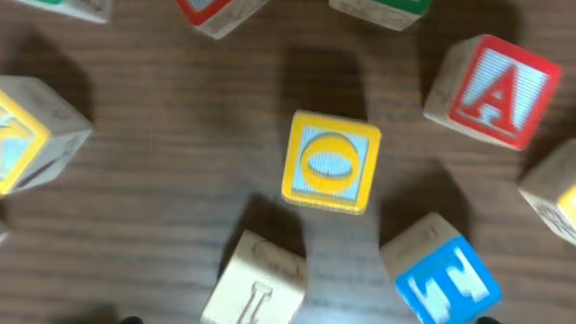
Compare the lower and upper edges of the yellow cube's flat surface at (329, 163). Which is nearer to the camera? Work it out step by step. Normal (right, down, forward): x=-0.04, y=0.16, z=-0.99
Result: upper
